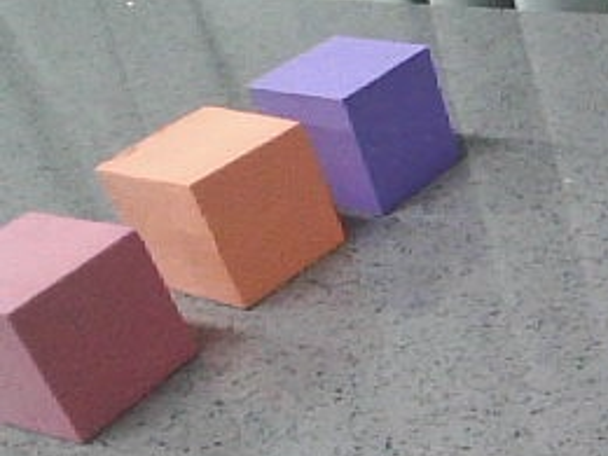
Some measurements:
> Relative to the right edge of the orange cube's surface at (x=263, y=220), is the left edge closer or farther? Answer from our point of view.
Closer.
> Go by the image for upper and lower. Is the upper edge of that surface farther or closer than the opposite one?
Closer.
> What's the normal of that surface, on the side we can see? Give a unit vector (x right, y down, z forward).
x=0.62, y=0.16, z=-0.77
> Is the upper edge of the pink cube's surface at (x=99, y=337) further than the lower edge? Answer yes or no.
No.
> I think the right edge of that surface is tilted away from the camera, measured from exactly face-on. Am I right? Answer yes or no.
Yes.
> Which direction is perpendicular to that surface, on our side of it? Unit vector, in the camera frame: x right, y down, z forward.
x=0.71, y=0.11, z=-0.70
